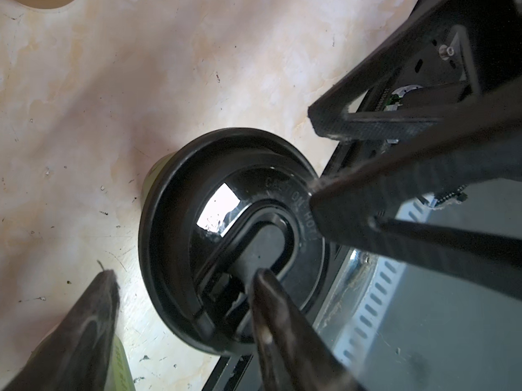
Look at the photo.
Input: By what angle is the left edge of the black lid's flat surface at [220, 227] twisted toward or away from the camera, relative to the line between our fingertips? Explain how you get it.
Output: Normal (right, down, forward): (0.50, 0.10, -0.86)
Line between the fingertips: (0.96, -0.03, 0.28)
Result: toward the camera by 14°
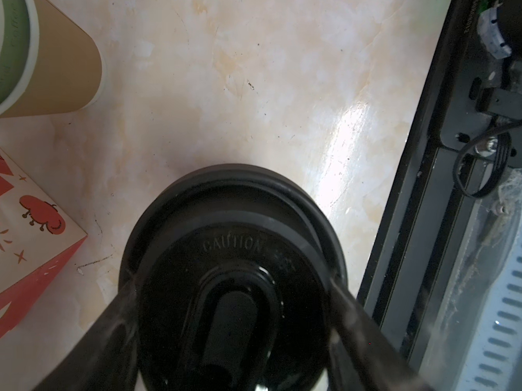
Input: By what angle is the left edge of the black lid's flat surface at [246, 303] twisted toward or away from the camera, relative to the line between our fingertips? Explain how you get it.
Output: Normal (right, down, forward): (0.12, 0.14, -0.98)
Line between the fingertips: (0.99, -0.02, 0.13)
Result: away from the camera by 1°
